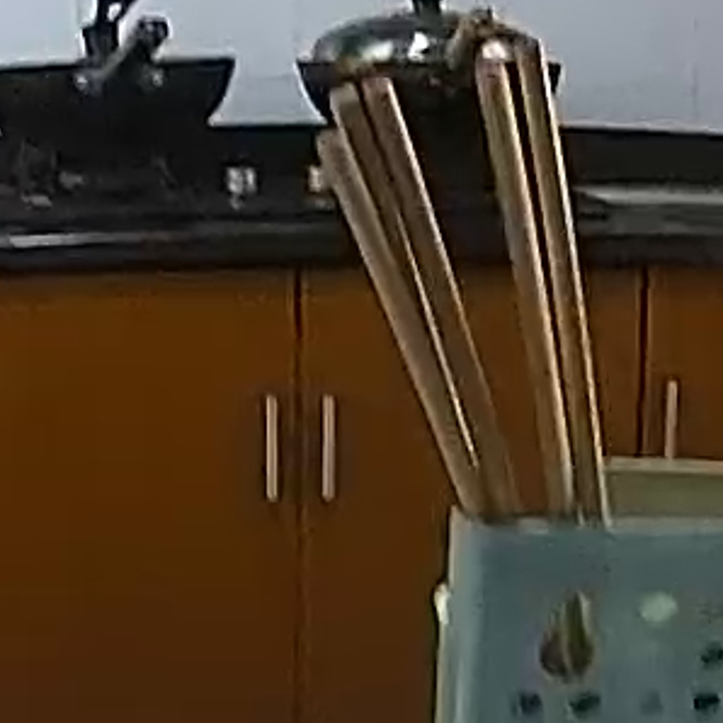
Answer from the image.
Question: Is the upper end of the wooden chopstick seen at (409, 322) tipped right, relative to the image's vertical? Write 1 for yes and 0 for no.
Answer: 0

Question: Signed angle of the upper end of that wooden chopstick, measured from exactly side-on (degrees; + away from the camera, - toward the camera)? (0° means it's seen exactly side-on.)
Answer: -28

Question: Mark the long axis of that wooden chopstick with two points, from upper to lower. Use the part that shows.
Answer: (328, 127) and (485, 520)

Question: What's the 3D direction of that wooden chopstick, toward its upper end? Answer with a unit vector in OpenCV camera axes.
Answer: [-0.34, -0.81, -0.47]

